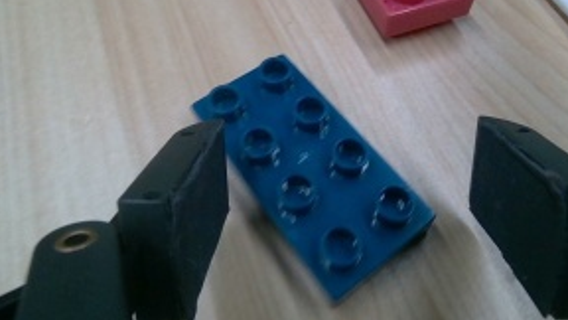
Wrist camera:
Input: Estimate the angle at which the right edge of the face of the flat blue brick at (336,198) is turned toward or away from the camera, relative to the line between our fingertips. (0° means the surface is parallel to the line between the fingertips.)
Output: 2 degrees toward the camera
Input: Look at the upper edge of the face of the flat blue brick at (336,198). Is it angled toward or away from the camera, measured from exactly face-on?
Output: away from the camera
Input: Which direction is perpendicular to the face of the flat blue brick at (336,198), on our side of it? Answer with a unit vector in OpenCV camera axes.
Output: x=-0.09, y=-0.41, z=-0.91
